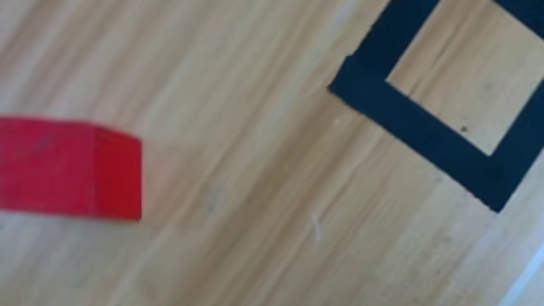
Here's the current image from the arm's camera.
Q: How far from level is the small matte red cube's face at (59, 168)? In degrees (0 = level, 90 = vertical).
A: 1 deg
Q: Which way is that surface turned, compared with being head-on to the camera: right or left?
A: Left
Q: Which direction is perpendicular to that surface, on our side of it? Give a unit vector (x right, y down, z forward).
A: (-0.27, -0.16, -0.95)
